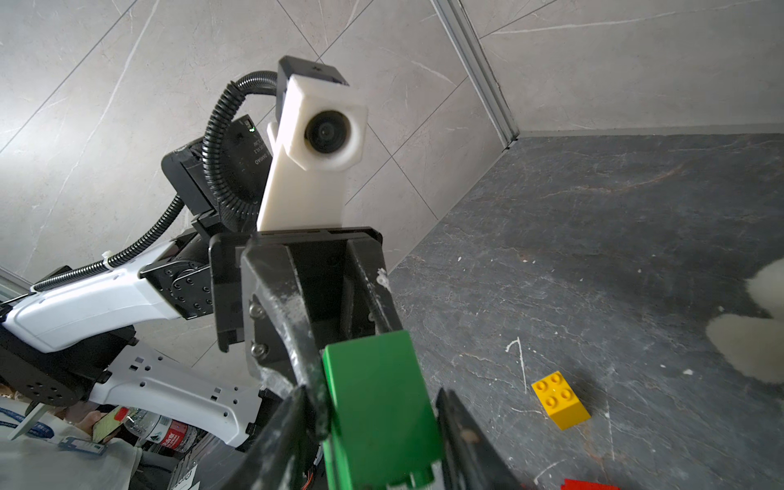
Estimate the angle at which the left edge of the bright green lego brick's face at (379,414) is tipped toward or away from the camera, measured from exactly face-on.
toward by 10°
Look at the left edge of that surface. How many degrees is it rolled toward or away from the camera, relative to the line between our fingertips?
toward by 10°
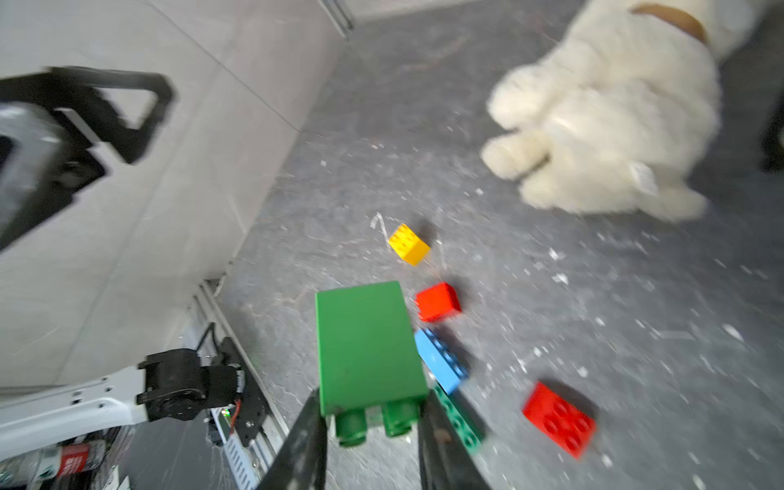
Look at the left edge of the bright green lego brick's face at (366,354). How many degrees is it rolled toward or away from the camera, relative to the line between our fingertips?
0°
